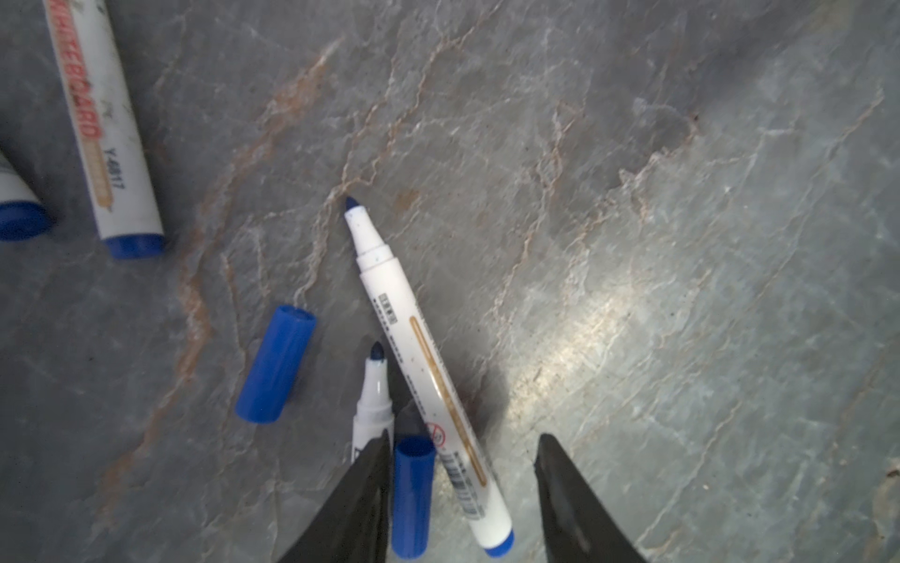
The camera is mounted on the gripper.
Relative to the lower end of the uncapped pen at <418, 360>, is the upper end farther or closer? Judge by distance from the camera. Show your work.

Ends: upper <346, 197>; lower <505, 554>
Axis, lower to upper (right, down, forward): [-0.42, -0.91, -0.07]
Result: closer

